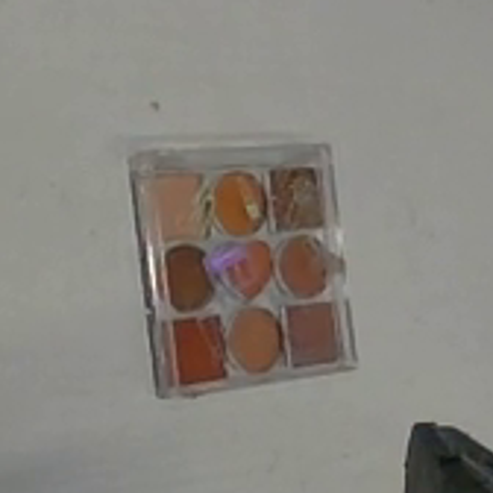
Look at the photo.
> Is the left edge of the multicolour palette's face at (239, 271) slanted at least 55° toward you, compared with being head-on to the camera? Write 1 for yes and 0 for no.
0
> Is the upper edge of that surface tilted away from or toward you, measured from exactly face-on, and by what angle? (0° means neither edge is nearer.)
8° away from me
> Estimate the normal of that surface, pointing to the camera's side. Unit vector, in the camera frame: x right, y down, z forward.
[0.53, -0.13, -0.84]
